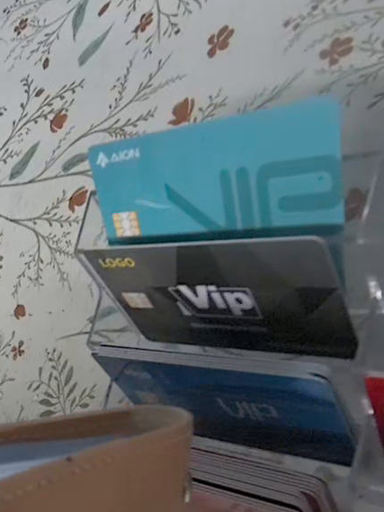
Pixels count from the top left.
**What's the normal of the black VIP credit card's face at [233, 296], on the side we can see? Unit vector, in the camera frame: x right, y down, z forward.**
[-0.36, 0.75, -0.55]

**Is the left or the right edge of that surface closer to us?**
right

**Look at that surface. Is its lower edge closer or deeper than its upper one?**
deeper

